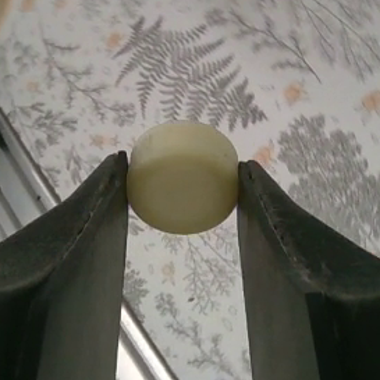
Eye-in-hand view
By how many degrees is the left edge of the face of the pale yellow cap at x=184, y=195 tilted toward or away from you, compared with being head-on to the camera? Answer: Toward by 1°.
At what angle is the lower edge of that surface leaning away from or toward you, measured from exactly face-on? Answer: Away by 39°.
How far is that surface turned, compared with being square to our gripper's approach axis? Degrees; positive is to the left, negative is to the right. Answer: -2
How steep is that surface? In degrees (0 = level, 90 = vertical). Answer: 48°.
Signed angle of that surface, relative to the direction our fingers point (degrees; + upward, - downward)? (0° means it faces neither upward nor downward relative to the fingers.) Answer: 20
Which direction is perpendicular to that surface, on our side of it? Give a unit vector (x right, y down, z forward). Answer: (0.03, 0.63, -0.78)
